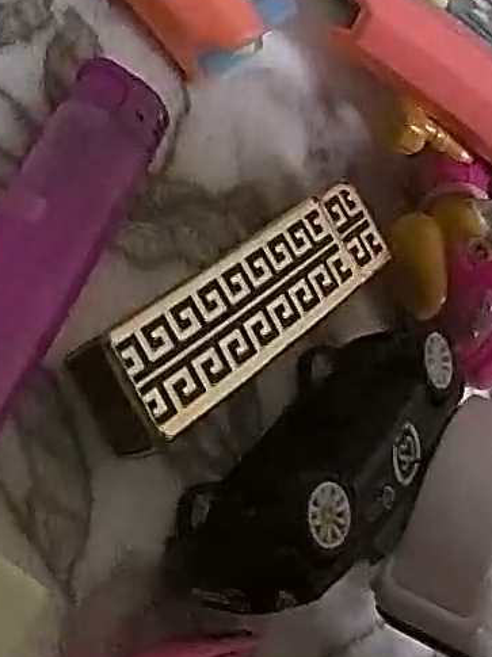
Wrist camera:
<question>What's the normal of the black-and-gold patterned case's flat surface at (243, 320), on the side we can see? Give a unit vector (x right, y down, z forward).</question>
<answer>x=0.62, y=-0.26, z=-0.74</answer>
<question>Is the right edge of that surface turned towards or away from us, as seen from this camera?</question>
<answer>away</answer>
